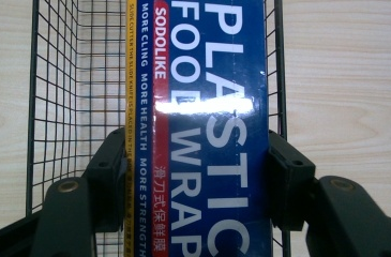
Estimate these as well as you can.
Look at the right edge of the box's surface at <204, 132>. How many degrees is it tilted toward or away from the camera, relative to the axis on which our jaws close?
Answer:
away from the camera by 7 degrees
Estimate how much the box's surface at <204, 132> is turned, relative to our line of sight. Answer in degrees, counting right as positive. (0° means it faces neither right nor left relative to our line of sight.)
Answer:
15
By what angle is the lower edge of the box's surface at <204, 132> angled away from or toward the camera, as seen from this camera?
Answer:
toward the camera by 3 degrees
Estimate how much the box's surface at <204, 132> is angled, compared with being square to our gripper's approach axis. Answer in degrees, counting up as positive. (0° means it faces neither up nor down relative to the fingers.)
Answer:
22
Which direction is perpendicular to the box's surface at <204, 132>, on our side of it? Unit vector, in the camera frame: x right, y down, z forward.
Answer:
x=0.23, y=-0.07, z=-0.97
